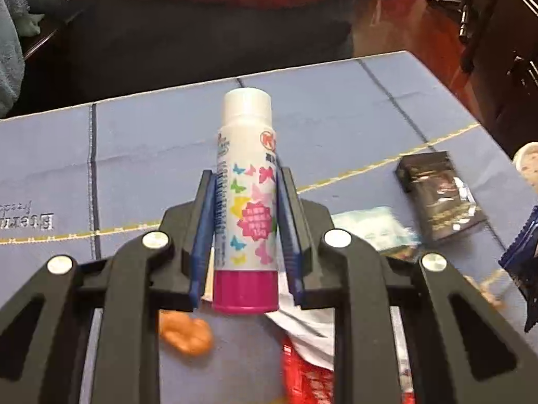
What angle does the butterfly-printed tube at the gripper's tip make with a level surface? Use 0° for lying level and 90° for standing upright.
15°.
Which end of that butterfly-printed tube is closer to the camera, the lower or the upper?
Lower.
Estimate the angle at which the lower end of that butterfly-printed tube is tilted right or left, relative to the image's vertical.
Left by 1°.
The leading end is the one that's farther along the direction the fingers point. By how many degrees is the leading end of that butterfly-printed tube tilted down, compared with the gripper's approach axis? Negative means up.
-43
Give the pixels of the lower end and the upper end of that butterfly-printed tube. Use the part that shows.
(244, 313) and (248, 87)
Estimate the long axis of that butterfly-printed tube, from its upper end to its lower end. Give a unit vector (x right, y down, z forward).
[0.01, 0.97, -0.23]
